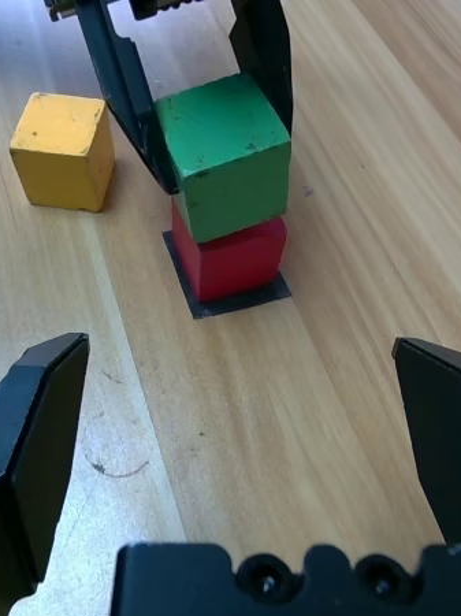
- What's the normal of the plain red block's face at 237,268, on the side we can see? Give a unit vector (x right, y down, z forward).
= x=0.35, y=0.81, z=-0.47
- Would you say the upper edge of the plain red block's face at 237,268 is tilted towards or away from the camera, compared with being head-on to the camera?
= Towards the camera.
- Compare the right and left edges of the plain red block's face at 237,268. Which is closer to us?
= The left edge.
